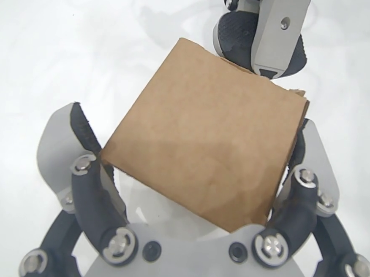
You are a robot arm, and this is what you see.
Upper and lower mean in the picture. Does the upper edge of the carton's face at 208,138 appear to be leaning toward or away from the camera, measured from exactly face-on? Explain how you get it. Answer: Normal (right, down, forward): (0.01, -0.28, -0.96)
Result: away from the camera
